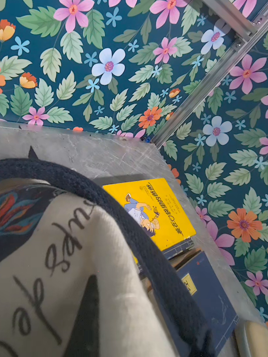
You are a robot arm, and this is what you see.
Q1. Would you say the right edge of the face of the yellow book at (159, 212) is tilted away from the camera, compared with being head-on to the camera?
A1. Yes.

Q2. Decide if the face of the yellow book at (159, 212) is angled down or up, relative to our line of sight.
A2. Up.

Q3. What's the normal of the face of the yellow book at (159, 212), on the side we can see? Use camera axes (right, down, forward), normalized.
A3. x=0.56, y=-0.53, z=-0.64

